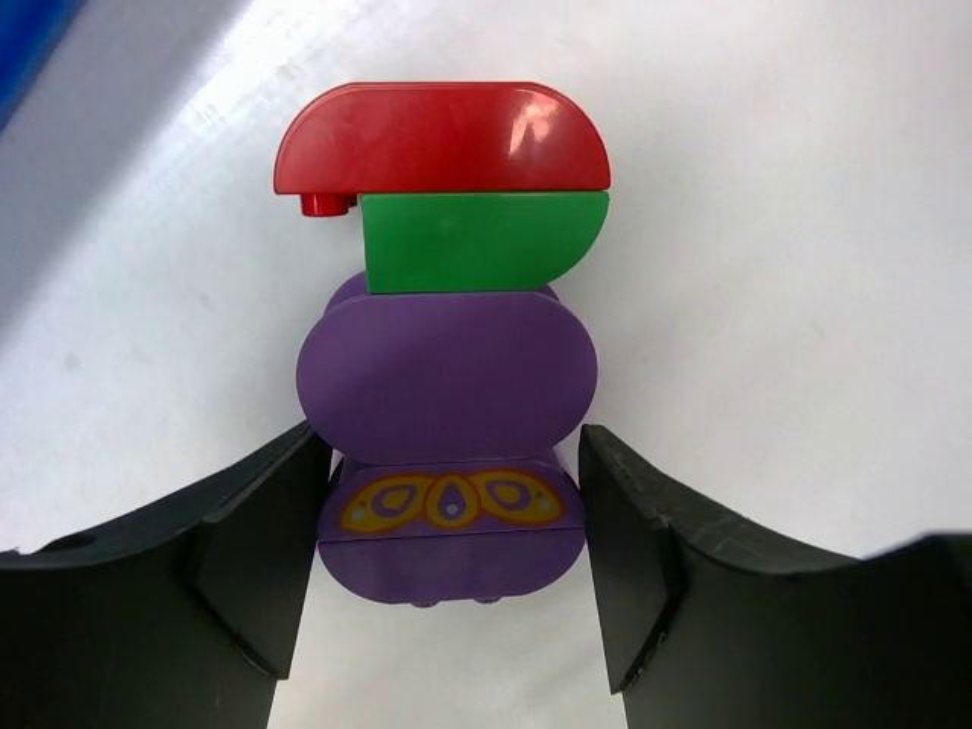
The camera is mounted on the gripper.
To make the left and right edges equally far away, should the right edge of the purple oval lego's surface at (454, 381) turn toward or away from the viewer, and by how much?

Turn it 4 degrees toward the viewer

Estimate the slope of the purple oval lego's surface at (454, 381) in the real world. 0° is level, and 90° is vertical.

2 degrees

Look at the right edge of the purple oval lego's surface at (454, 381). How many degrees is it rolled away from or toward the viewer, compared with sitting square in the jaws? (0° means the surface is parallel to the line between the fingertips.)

6 degrees away

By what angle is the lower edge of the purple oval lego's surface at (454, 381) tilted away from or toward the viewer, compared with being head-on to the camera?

23 degrees away

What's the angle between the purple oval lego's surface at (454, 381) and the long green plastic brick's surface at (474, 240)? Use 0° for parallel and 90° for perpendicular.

4 degrees

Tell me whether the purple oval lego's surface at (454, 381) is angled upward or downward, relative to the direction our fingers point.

Up

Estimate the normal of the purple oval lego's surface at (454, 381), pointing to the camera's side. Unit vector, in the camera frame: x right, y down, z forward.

(0.12, 0.37, -0.92)

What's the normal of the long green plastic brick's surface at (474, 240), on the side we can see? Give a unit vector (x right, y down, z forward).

(0.11, 0.44, -0.89)

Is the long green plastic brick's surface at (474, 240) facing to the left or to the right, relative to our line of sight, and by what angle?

5 degrees right

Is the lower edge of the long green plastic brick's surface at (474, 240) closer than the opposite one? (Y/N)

N

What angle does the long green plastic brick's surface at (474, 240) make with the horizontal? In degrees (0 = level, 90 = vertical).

5 degrees

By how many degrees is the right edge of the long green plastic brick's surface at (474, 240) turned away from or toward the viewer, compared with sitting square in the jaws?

6 degrees away

